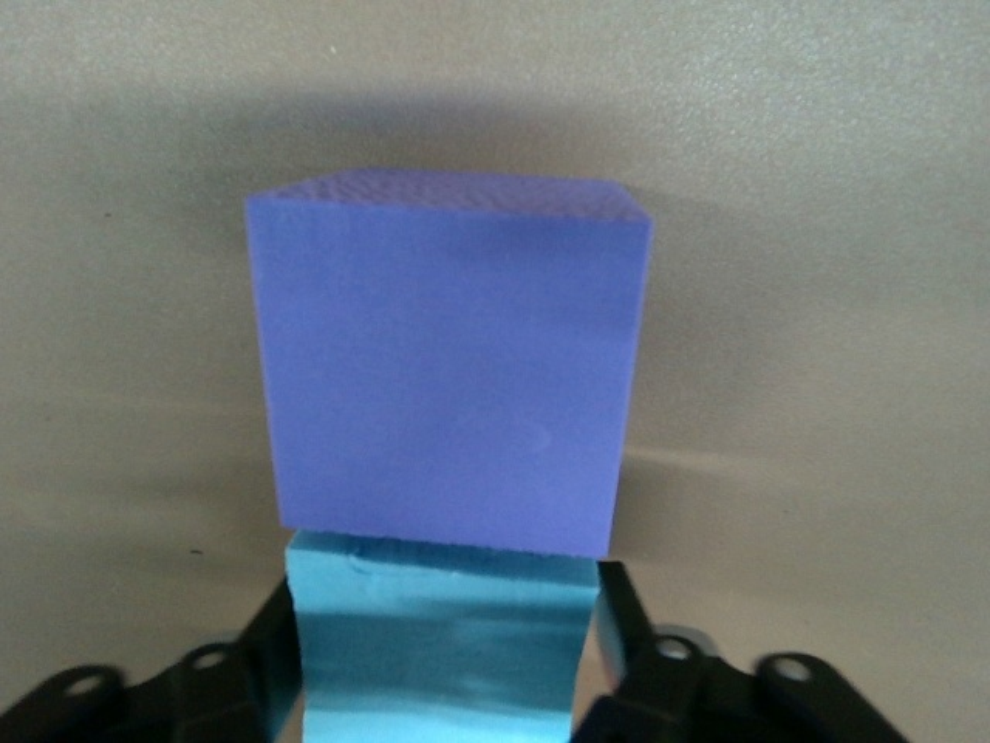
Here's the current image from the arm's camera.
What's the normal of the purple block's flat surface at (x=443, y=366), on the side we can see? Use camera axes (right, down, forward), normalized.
x=-0.09, y=0.44, z=-0.89
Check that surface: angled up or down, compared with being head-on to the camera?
Down
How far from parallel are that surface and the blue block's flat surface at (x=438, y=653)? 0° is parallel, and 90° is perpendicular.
5°
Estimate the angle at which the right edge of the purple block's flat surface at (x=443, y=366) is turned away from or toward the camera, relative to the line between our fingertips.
5° toward
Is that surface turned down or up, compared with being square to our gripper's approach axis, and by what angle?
20° down
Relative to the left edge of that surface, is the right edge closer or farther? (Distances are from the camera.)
Closer
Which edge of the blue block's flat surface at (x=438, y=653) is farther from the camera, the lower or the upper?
Lower
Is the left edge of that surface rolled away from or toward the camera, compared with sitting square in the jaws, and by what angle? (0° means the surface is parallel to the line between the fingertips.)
3° away
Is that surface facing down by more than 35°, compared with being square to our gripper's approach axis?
Nope
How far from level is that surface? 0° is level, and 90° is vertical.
3°
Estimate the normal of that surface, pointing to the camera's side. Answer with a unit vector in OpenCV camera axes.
x=-0.05, y=0.37, z=-0.93
